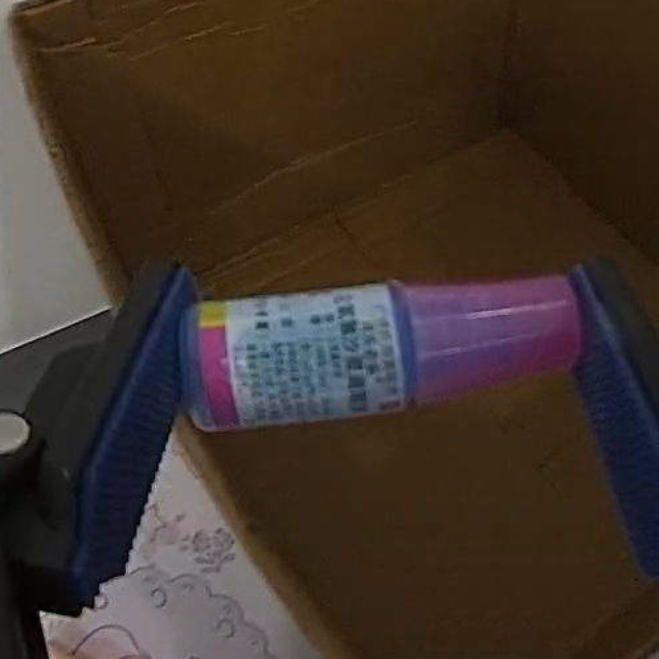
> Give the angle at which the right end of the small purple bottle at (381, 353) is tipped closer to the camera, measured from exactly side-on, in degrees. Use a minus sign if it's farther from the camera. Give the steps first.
Ends: right (580, 320); left (180, 375)
Axis, left to right (right, down, forward): (0.99, -0.13, 0.05)
Result: -6
